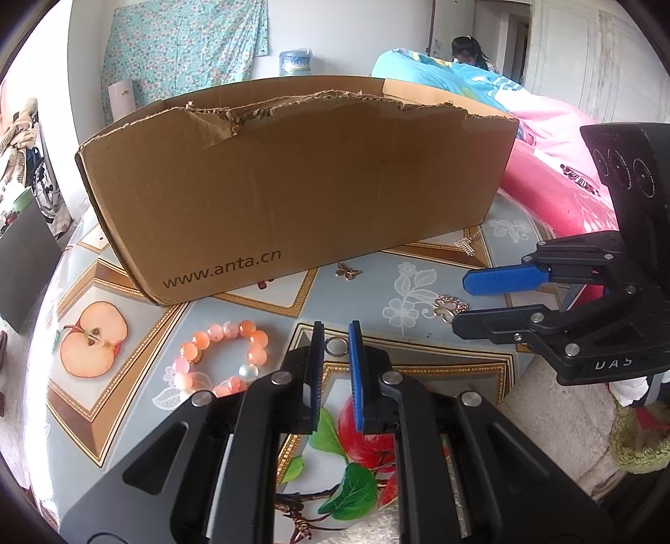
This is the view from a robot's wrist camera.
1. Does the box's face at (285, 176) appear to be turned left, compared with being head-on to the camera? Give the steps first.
Normal (right, down, forward): [0.39, 0.70, -0.60]
Result: Nope.
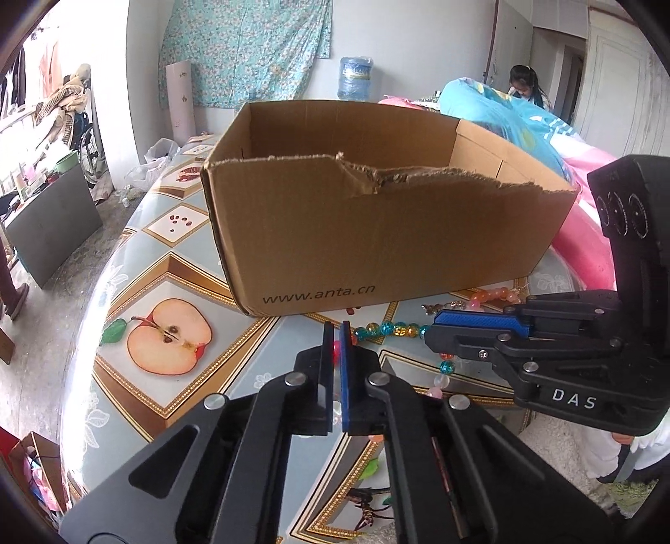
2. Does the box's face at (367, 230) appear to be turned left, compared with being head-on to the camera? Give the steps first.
Normal (right, down, forward): [0.20, 0.73, -0.65]
Result: Nope.
